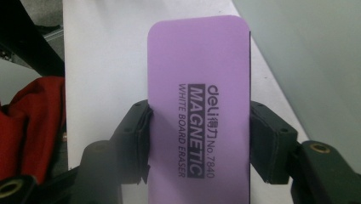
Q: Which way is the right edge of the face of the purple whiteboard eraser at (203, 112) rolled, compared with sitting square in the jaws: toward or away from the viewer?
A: Toward
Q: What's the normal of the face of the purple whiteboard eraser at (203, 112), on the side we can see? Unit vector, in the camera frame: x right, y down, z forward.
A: x=-0.19, y=-0.01, z=-0.98
